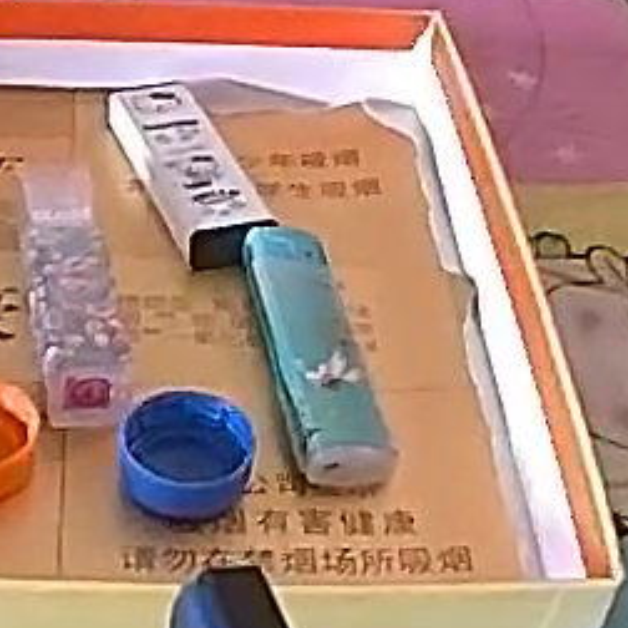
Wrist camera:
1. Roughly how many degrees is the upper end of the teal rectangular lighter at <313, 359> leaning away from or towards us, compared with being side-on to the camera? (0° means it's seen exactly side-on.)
Away by 44°.
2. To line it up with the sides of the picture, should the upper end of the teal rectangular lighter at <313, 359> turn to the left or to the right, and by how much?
Turn it right by 15°.
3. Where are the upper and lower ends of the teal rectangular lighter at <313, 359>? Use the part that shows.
<275, 223> and <350, 494>
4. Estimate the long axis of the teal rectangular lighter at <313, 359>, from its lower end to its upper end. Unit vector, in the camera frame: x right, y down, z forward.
x=-0.20, y=-0.67, z=0.71
